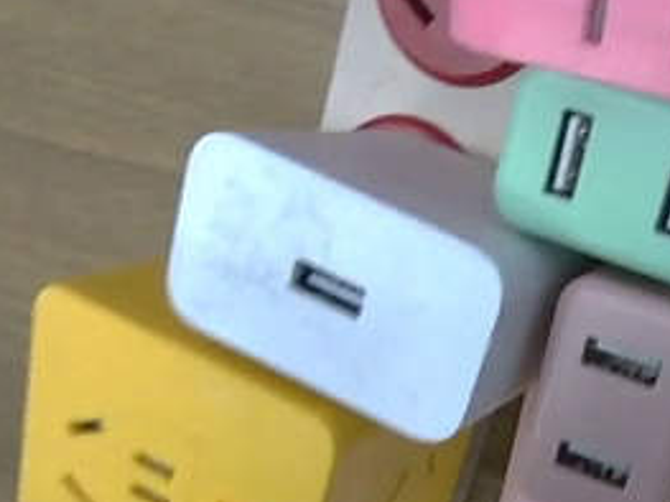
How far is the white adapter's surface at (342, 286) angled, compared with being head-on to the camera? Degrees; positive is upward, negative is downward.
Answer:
-10
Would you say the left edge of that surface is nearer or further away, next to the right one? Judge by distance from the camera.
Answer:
further away
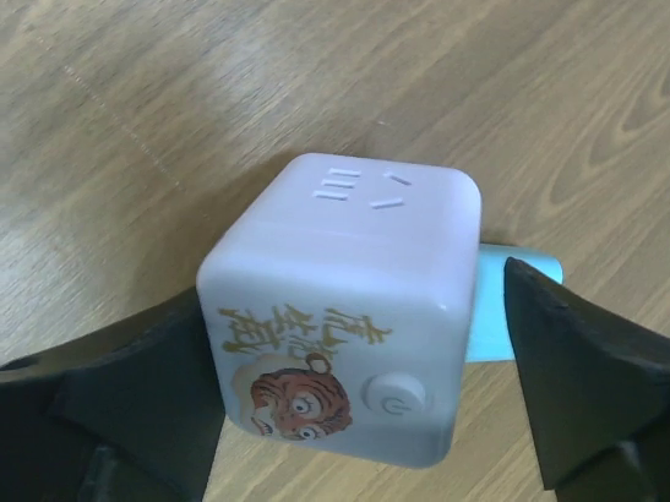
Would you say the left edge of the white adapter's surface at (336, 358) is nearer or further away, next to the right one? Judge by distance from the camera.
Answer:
further away
